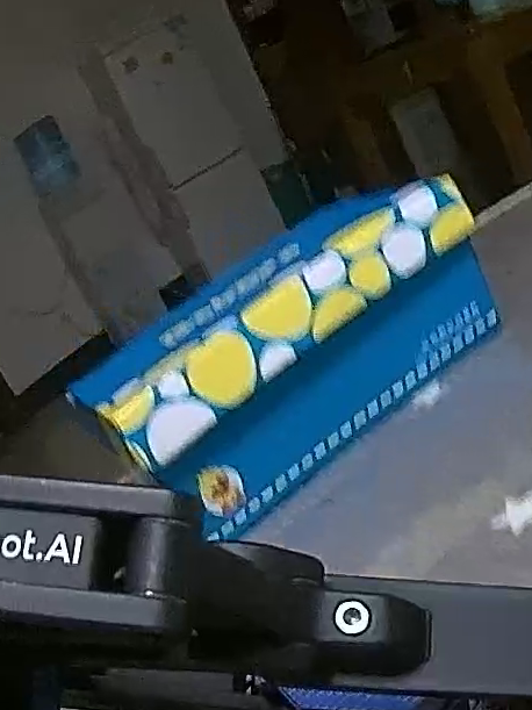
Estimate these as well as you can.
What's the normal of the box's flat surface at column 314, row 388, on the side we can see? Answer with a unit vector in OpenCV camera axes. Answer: x=0.42, y=0.15, z=-0.89
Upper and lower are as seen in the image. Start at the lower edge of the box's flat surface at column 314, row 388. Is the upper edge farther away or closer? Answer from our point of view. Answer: closer
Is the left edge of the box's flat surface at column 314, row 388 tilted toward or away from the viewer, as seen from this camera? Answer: toward
